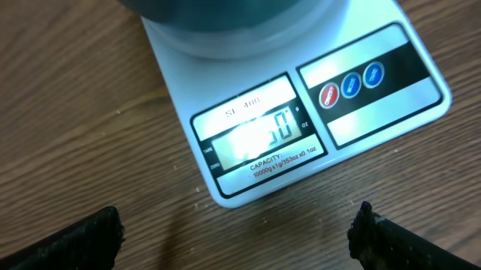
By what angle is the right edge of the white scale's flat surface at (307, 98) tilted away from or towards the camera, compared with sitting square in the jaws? 7° towards.
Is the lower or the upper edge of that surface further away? Upper.
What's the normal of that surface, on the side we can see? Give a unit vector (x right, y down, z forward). x=-0.12, y=-0.12, z=-0.98
